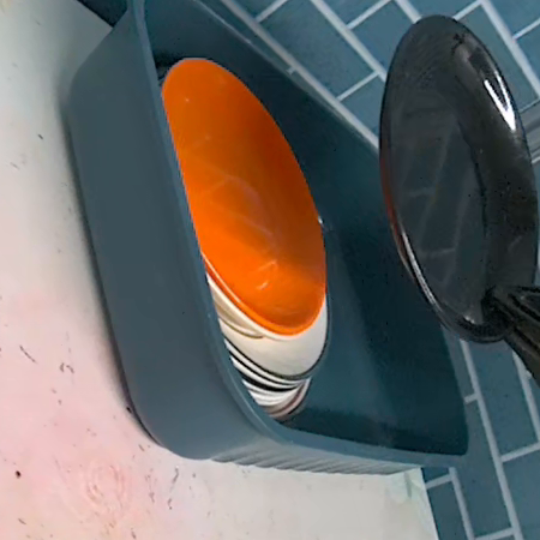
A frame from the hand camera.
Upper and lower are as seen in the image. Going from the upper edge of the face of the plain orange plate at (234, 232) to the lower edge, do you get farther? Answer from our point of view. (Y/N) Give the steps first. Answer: Normal (right, down, forward): x=0.77, y=-0.38, z=-0.51
Result: N
